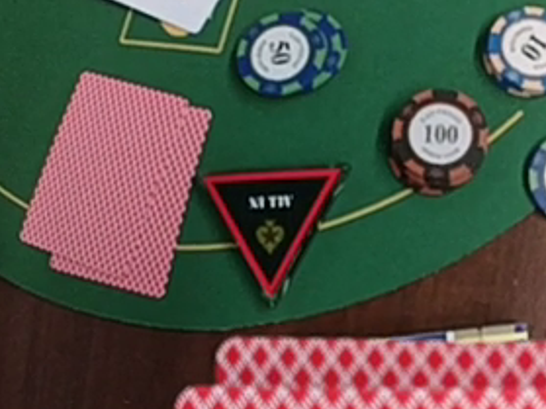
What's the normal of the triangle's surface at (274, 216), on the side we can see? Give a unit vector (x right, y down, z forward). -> (-0.23, -0.16, -0.96)
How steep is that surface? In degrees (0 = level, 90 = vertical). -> 0 degrees
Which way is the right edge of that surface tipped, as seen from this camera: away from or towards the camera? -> Towards
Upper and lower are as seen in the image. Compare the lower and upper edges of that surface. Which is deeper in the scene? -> Upper
